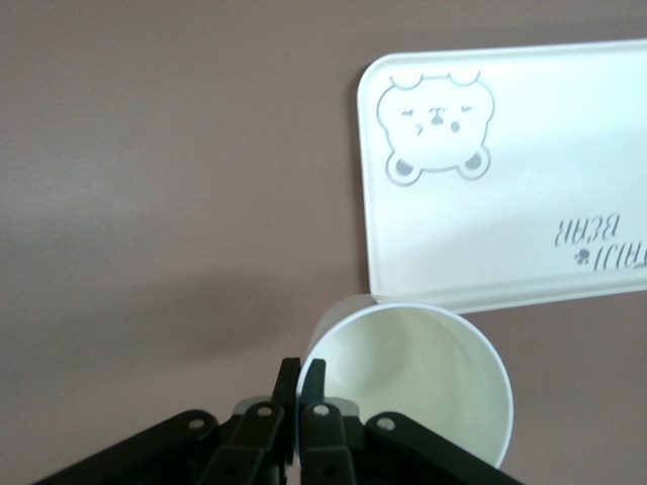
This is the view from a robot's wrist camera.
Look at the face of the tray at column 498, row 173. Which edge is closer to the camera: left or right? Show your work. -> Normal (right, down, forward): (0.11, 0.15, -0.98)
Result: the left edge
